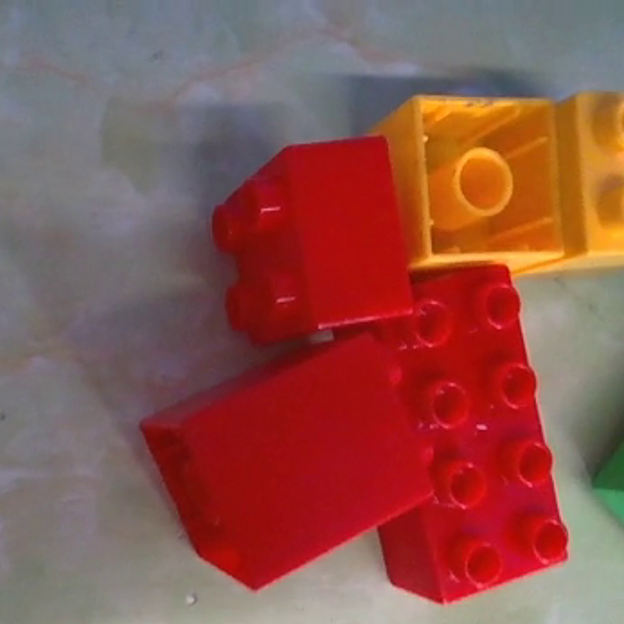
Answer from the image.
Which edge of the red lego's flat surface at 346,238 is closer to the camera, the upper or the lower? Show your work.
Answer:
Normal (right, down, forward): (0.41, -0.14, -0.90)
Result: the lower edge
